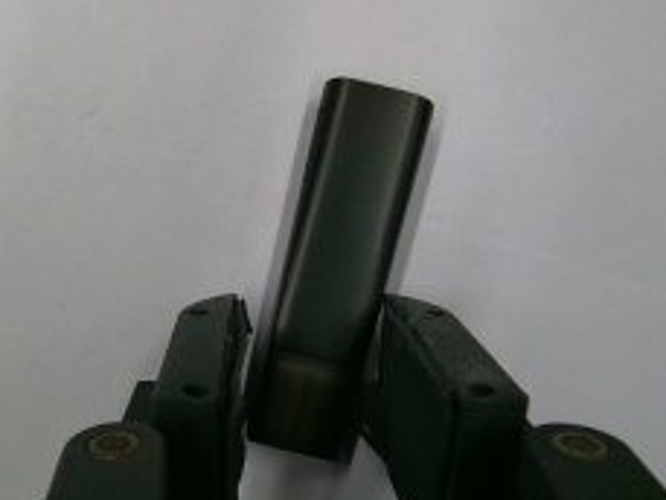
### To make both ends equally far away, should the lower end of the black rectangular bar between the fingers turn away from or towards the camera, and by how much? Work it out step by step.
Ends: lower 294,451; upper 379,85
Axis, upper to lower (right, down, forward): [-0.22, 0.97, -0.08]
Result: Turn it away from the camera by 3°.

